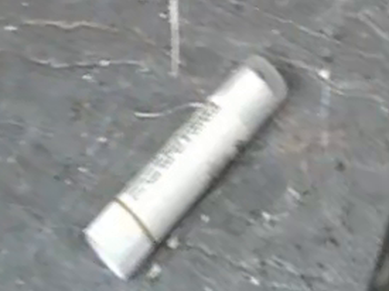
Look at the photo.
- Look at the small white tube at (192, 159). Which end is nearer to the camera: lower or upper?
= Lower
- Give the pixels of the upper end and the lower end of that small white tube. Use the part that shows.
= (274, 67) and (101, 261)
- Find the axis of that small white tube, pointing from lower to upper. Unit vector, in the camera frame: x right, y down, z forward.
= (0.69, -0.69, 0.21)
